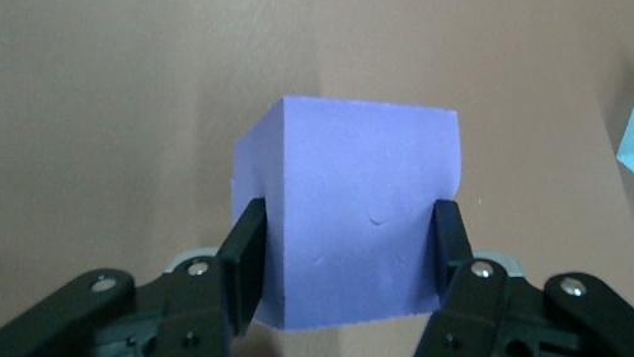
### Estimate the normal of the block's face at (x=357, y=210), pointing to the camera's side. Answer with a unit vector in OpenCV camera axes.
(0.33, -0.09, -0.94)

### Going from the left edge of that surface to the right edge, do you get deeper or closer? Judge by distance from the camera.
deeper

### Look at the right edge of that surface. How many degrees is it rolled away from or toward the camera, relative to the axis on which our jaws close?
away by 27°

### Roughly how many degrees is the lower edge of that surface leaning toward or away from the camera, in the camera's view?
toward by 3°

